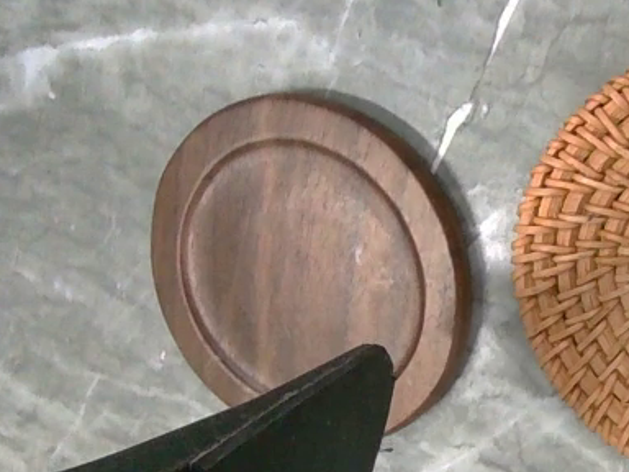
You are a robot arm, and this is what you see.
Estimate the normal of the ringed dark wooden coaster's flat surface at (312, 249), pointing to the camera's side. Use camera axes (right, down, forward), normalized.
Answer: x=-0.59, y=0.19, z=-0.79
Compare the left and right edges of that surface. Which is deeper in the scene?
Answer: left
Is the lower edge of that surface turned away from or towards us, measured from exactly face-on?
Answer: away
